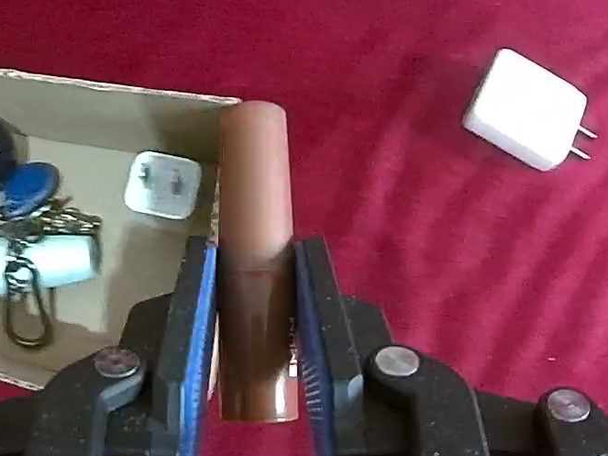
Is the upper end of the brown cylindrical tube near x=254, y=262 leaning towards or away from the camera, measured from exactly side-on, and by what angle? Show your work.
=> Ends: upper x=251, y=102; lower x=258, y=422
Axis, lower to upper (right, down, forward): (-0.05, -0.97, 0.26)
Result: Away from the camera by 13°.
